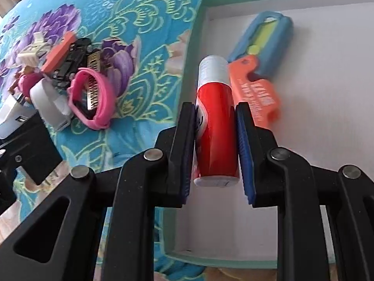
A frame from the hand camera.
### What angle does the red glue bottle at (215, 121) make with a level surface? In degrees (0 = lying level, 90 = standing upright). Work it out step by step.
Ends: lower (218, 187); upper (212, 55)
Axis, upper to lower (right, down, forward): (-0.03, 0.89, -0.45)
Up: (-0.34, -0.31, -0.89)
Result: 8 degrees

